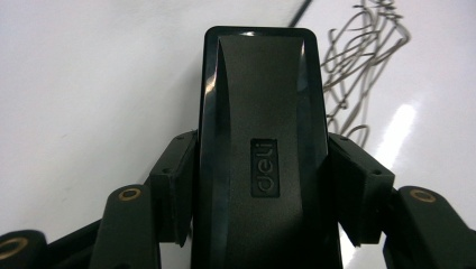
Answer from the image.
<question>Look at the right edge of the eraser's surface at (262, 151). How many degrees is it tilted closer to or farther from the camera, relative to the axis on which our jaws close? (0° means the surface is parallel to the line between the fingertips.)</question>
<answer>2 degrees farther from the camera</answer>
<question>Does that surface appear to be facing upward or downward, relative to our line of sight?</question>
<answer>Upward</answer>
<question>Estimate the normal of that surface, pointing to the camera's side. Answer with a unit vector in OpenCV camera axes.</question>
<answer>x=0.03, y=-0.30, z=-0.95</answer>
